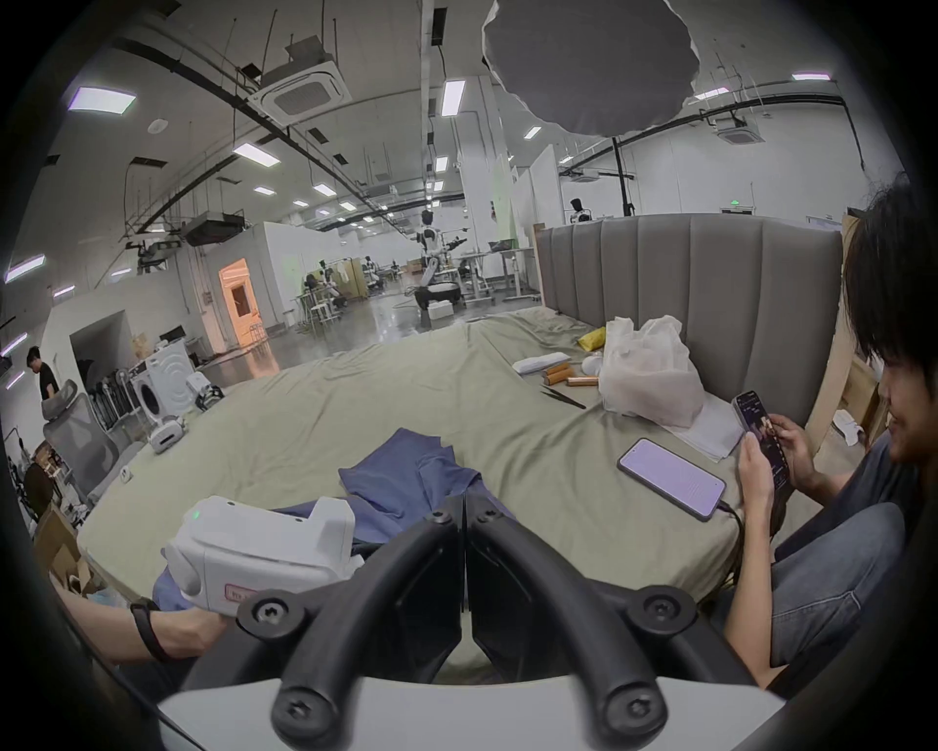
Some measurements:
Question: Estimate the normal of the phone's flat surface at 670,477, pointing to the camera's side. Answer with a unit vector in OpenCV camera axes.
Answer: [-0.17, -0.87, -0.46]

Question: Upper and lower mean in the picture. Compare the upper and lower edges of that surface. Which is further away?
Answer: Upper

